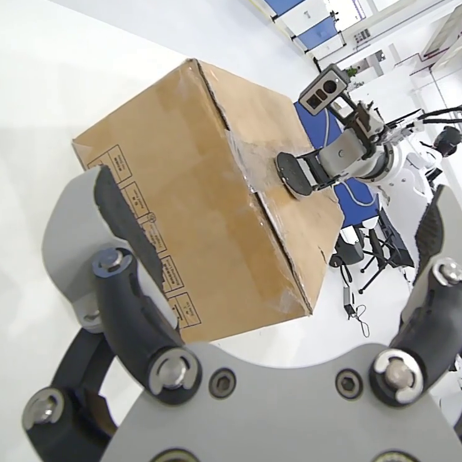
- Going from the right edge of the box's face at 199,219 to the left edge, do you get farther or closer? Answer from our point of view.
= farther
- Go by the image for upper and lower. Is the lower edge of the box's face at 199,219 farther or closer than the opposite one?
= farther
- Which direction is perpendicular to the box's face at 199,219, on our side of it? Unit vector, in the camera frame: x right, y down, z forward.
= (-0.43, 0.27, -0.86)
